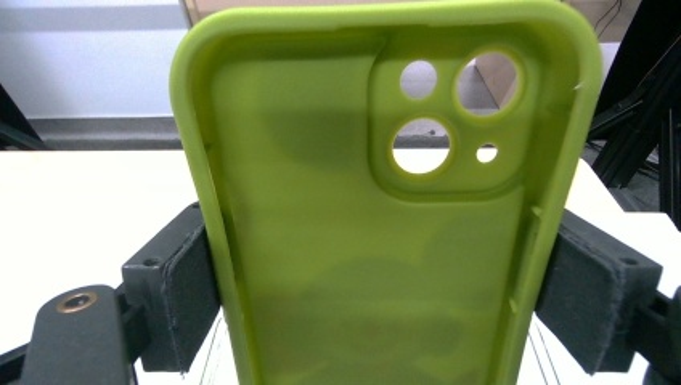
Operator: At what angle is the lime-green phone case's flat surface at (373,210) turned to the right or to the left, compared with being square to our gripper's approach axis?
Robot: 1 degree to the left
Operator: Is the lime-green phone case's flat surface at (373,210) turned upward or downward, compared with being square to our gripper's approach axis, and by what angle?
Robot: 5 degrees downward
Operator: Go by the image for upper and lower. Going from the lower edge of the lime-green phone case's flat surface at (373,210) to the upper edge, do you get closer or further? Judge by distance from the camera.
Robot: closer
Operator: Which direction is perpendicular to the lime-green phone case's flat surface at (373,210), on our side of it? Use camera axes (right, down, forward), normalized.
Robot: (-0.01, 0.39, -0.92)
